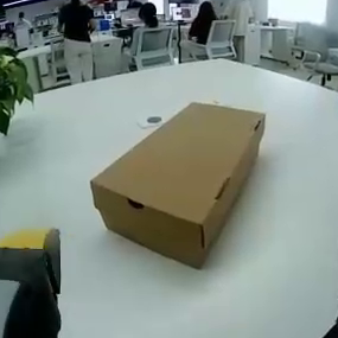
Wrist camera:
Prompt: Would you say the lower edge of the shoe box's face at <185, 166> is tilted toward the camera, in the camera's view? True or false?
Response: True.

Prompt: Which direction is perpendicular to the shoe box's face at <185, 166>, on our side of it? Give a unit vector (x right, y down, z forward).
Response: x=-0.08, y=-0.81, z=-0.58

